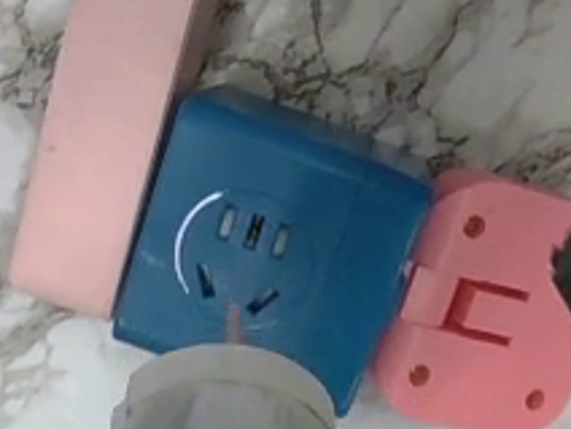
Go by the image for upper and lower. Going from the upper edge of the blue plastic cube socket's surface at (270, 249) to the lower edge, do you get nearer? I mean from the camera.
no
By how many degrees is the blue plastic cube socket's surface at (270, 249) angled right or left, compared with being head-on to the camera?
left by 7°
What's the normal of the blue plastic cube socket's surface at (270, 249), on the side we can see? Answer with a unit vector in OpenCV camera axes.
[-0.10, 0.16, -0.98]
